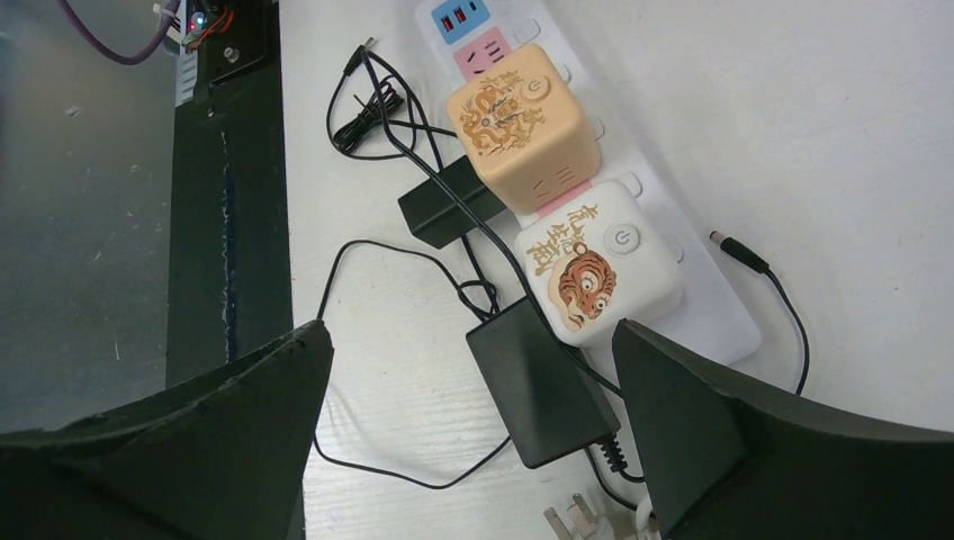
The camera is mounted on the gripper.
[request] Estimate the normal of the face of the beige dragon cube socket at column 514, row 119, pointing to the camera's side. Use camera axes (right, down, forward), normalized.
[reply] (-0.39, -0.21, -0.90)
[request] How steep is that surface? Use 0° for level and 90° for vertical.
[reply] 3 degrees
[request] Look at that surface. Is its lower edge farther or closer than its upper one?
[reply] Closer
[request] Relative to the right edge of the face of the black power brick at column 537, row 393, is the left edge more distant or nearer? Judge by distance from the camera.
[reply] More distant
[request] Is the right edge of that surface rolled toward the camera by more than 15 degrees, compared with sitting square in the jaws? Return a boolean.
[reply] True
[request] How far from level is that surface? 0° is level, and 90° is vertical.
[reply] 6 degrees
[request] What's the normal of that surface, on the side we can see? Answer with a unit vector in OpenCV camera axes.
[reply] (-0.44, -0.18, -0.88)
